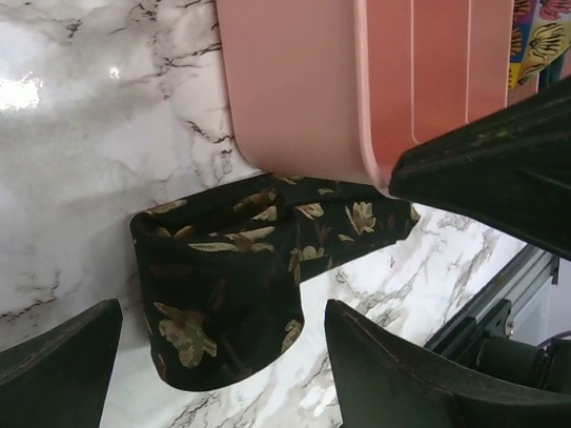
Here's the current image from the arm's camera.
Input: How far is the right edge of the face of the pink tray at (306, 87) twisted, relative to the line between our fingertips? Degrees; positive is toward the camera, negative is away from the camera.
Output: 54
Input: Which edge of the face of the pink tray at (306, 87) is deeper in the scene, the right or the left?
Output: Left.
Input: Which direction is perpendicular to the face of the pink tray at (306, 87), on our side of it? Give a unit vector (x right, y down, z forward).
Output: (-0.75, 0.26, -0.61)
